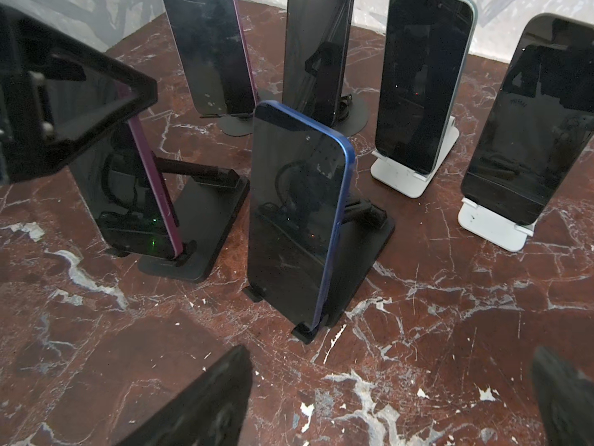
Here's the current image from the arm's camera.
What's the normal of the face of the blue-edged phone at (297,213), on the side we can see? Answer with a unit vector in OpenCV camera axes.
(-0.70, 0.37, -0.62)

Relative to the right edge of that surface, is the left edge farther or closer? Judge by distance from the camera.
Farther.

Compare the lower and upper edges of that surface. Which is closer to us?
Upper.

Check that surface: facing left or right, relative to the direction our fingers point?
Left.

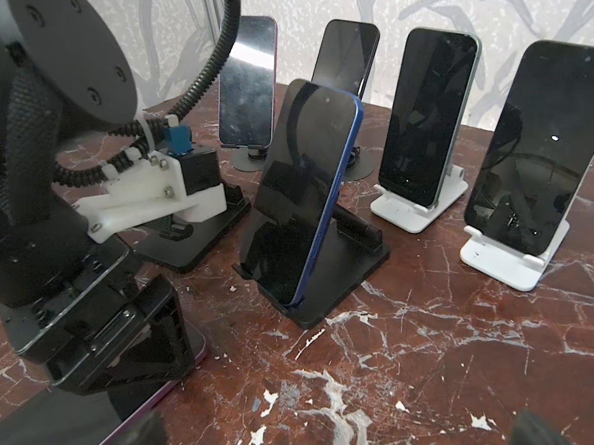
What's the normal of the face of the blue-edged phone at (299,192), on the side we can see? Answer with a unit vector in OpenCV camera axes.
(-0.70, -0.04, -0.72)

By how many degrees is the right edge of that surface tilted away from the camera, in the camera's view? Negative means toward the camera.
-44

